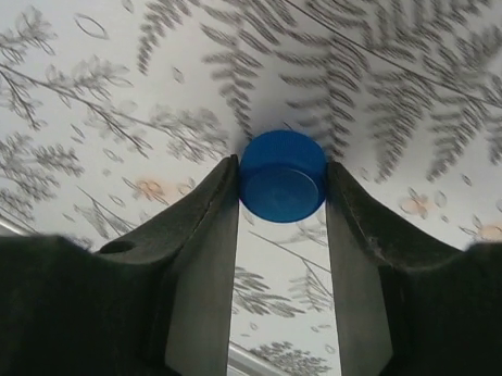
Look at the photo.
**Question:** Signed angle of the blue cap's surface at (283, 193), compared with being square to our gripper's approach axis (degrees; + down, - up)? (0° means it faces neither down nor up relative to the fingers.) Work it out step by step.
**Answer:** Normal (right, down, forward): (-0.08, 0.71, -0.70)
Fingers: (0.06, -0.86, 0.50)
Result: -15

